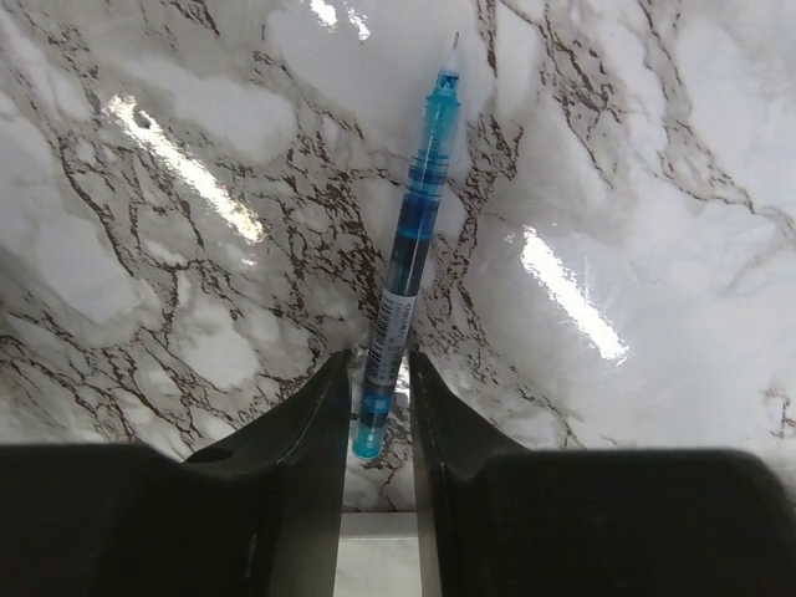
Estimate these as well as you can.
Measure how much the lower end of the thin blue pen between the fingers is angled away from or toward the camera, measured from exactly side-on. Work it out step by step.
Ends: lower (x=361, y=458); upper (x=459, y=38)
Axis, upper to lower (right, down, forward): x=-0.21, y=0.90, z=0.38
Result: Away from the camera by 21°

